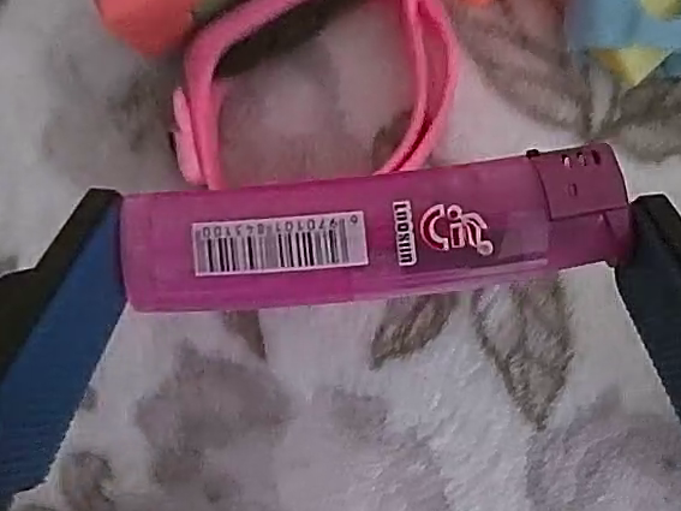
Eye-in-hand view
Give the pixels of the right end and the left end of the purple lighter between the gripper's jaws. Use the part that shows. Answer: (628, 197) and (121, 260)
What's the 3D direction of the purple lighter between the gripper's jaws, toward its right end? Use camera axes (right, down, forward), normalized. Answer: (0.99, -0.12, -0.04)
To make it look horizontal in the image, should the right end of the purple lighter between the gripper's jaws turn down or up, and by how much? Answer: turn it 7 degrees down
